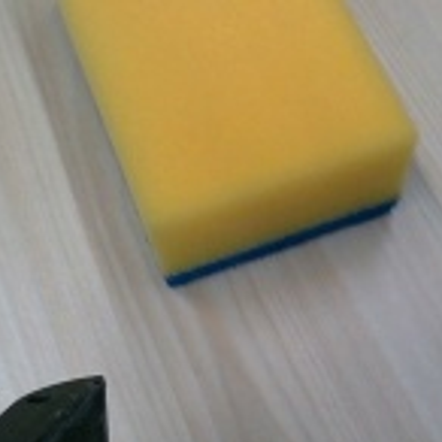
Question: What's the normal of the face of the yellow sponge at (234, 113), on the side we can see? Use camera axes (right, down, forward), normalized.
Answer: [-0.06, -0.46, -0.89]

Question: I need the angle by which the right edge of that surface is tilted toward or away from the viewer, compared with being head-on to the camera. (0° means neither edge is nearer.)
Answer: 3 deg toward the viewer

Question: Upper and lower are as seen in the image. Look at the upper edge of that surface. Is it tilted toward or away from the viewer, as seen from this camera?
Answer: Away from the viewer

